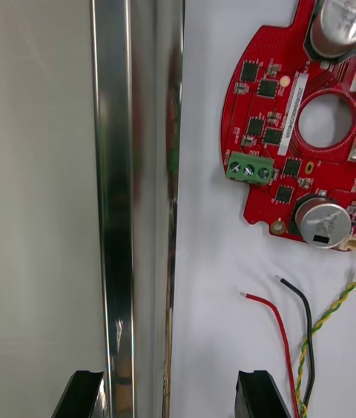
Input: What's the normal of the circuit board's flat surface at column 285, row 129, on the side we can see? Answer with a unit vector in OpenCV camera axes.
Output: (-0.20, 0.19, -0.96)
